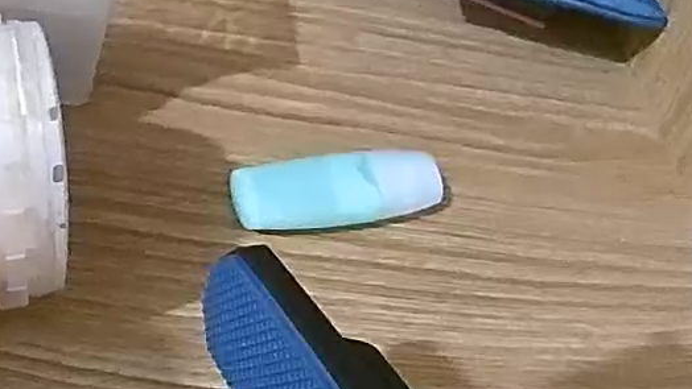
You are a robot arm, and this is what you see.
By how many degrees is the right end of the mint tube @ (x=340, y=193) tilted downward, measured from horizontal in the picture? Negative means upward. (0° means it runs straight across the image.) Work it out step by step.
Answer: Ends: right (x=449, y=180); left (x=229, y=203)
Result: -6
